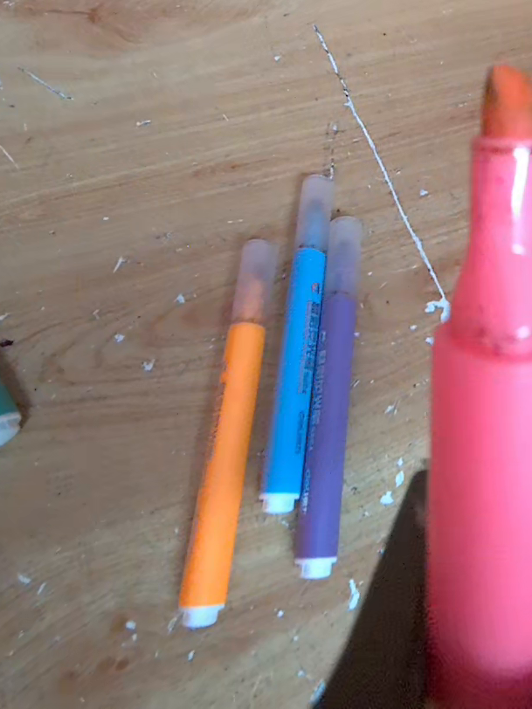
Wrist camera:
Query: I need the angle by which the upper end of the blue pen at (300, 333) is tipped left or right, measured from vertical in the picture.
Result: right by 6 degrees
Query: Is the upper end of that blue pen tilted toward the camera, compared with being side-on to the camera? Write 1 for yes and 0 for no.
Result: 0
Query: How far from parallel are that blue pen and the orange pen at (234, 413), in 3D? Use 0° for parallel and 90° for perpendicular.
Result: 1 degree
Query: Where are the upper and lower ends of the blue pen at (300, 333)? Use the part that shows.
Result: (317, 175) and (279, 513)
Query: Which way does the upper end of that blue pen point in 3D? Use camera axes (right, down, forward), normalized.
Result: [0.10, -0.97, 0.23]
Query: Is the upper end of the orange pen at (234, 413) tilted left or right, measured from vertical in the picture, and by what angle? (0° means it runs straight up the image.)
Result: right by 9 degrees
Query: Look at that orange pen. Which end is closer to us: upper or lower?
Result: lower
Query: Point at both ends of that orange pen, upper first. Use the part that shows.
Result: (261, 240) and (199, 627)
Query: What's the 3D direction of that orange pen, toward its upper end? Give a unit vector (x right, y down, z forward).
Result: [0.10, -0.97, 0.22]
